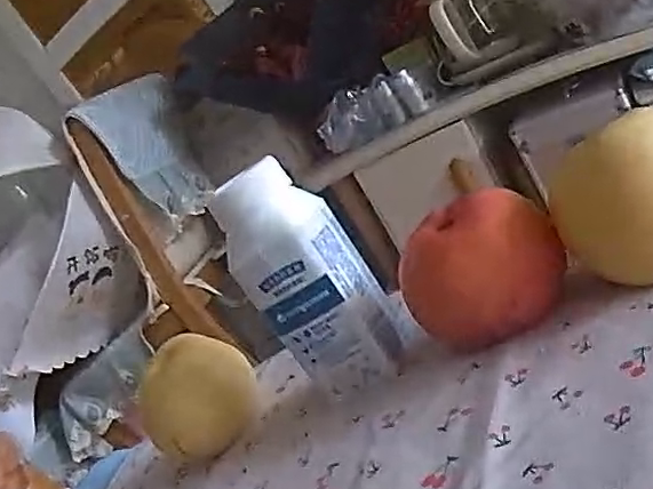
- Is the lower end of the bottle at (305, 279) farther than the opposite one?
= yes
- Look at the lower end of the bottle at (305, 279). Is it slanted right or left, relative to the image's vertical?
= right
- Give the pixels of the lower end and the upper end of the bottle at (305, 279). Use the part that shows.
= (375, 385) and (237, 174)
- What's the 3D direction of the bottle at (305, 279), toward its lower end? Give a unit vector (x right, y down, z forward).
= [0.53, 0.84, 0.13]
